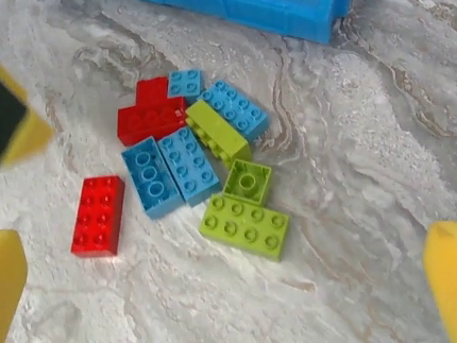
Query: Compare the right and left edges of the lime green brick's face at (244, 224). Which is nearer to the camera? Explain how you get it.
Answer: Normal (right, down, forward): (-0.18, -0.41, -0.90)
Result: right
